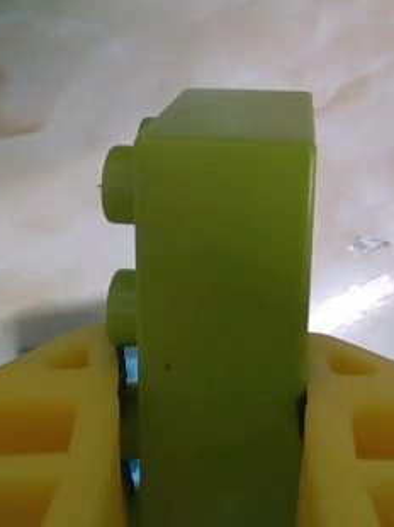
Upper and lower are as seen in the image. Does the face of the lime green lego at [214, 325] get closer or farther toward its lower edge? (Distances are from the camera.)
farther
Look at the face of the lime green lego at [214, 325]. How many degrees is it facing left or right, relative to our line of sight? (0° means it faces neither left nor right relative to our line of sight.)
left by 4 degrees
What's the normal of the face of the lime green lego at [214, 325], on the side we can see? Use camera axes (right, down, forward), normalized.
x=-0.08, y=0.39, z=-0.92
